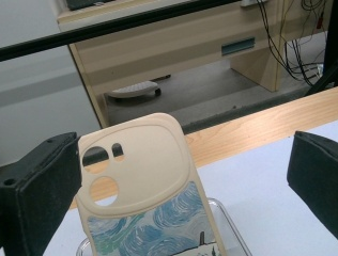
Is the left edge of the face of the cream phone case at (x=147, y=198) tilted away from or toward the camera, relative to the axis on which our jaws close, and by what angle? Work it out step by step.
Normal (right, down, forward): (0.05, -0.25, -0.97)
Line between the fingertips: (1.00, 0.00, 0.04)
Result: 1° toward the camera
